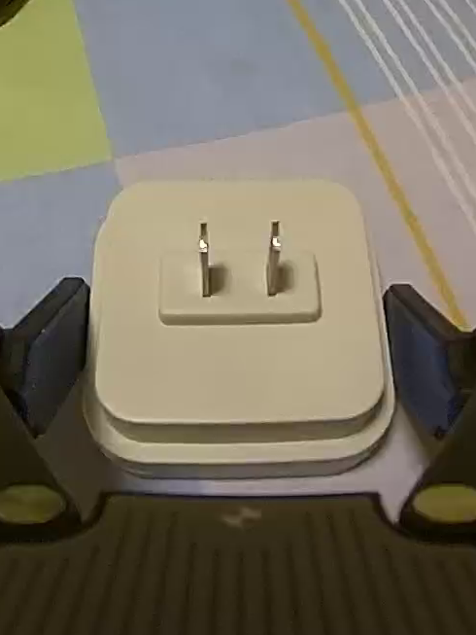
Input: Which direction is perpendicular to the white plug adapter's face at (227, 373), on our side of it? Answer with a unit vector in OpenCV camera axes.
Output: x=0.01, y=-0.37, z=-0.93
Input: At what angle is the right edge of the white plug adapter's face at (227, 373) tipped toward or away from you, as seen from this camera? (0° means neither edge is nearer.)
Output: 0°
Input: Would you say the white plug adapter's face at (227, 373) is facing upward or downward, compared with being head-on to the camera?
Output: upward
